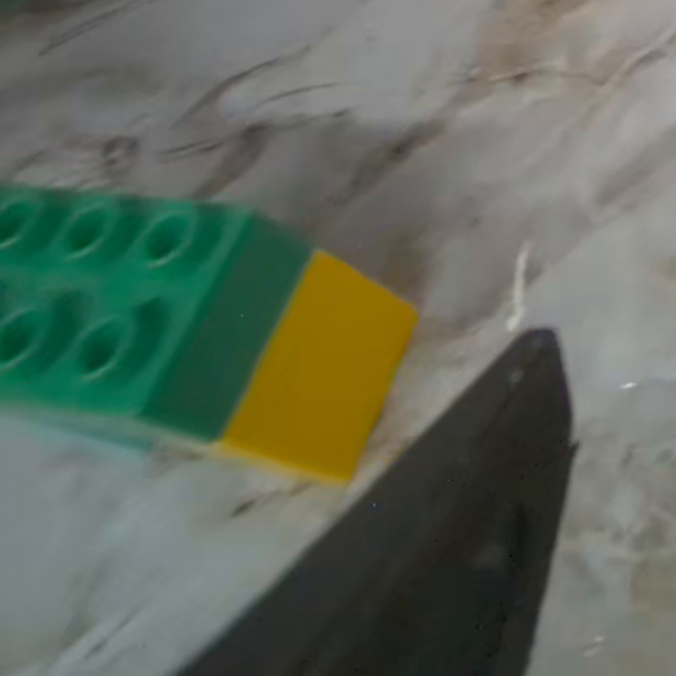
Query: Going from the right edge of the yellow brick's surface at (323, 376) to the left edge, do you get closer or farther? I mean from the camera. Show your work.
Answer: Normal (right, down, forward): x=0.74, y=0.19, z=-0.64
Result: closer
